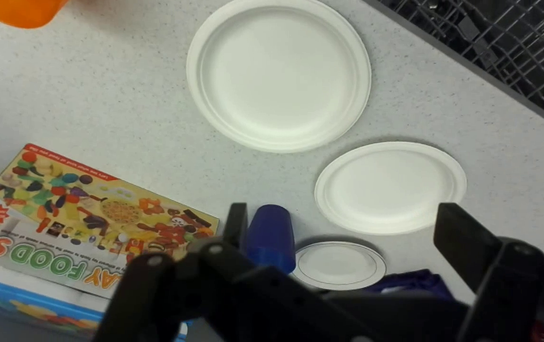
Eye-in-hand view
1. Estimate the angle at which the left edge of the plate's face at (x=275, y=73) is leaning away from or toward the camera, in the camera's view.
Away by 7°
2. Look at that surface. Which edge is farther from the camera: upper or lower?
Lower
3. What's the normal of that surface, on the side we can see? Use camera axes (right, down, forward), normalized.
x=-0.11, y=0.71, z=-0.69
